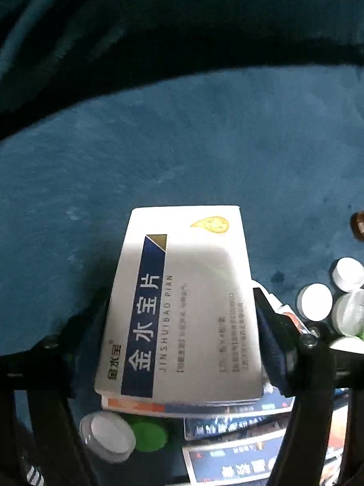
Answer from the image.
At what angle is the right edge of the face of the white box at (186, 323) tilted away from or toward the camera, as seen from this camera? toward the camera by 3 deg
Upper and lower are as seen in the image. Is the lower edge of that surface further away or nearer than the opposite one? nearer
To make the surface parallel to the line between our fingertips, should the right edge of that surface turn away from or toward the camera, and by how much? turn it away from the camera by 4 deg
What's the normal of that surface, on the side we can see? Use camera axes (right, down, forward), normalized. [-0.06, -0.68, -0.73]
